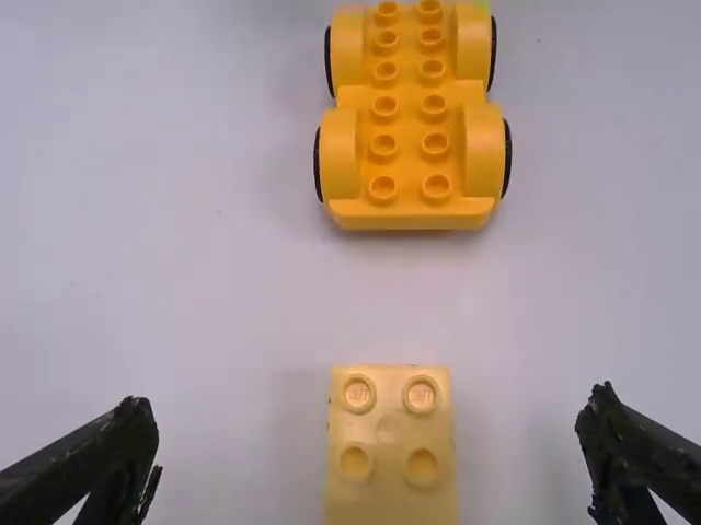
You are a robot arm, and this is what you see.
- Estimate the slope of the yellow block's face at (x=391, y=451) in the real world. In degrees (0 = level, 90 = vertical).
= 2 degrees
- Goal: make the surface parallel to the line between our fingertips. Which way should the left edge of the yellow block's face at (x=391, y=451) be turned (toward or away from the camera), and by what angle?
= turn it toward the camera by 4 degrees
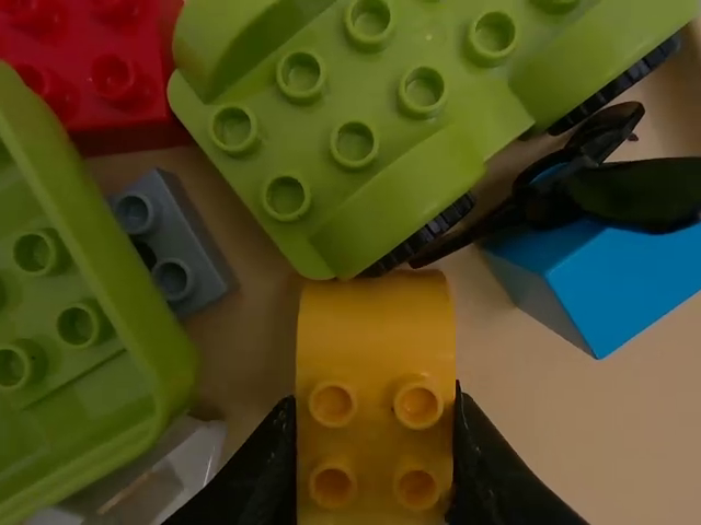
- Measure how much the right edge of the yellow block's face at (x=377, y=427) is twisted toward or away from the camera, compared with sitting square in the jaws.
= toward the camera by 1 degree
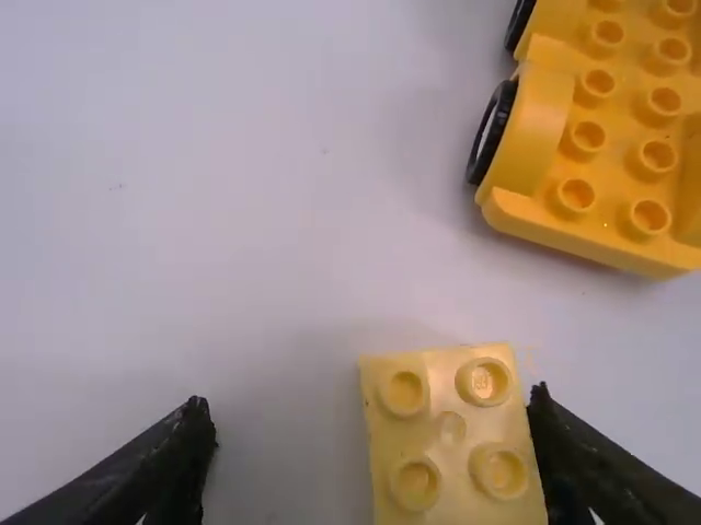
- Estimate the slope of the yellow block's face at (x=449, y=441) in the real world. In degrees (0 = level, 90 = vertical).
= 2 degrees
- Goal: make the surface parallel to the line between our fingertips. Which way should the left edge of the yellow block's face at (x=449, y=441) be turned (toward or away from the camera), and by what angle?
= turn it away from the camera by 3 degrees
